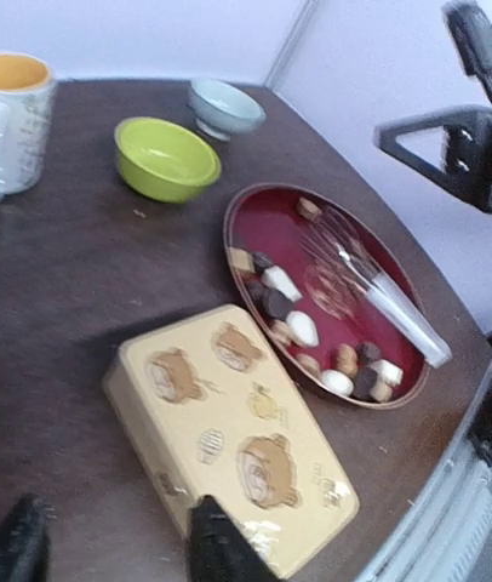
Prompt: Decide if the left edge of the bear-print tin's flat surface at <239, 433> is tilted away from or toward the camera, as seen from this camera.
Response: toward

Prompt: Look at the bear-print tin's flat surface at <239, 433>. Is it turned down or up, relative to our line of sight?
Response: up

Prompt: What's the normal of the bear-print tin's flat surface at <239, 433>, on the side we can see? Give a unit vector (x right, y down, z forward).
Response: (0.50, -0.55, -0.67)

